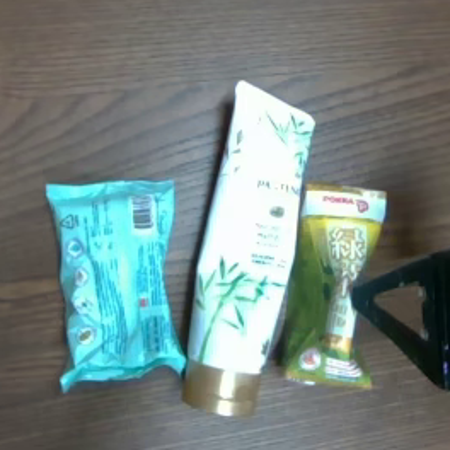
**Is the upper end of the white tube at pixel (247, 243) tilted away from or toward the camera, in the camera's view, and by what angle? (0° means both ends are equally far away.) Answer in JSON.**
{"direction": "away", "degrees": 7}

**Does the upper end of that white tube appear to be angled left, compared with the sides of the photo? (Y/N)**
N

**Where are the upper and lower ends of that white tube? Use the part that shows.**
(277, 88) and (214, 412)

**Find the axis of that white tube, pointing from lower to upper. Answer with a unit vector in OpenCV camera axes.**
(0.20, -0.97, 0.13)

